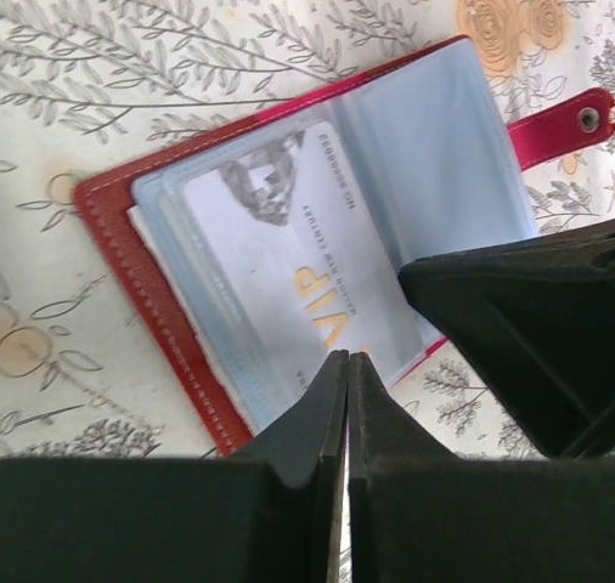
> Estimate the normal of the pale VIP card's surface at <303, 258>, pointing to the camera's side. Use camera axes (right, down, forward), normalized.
[0.51, 0.04, -0.86]
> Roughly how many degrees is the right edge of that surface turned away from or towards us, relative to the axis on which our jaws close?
Away from us by 36°.
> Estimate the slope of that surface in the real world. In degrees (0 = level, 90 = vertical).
1°.
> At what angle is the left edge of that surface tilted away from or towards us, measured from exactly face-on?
Towards us by 30°.
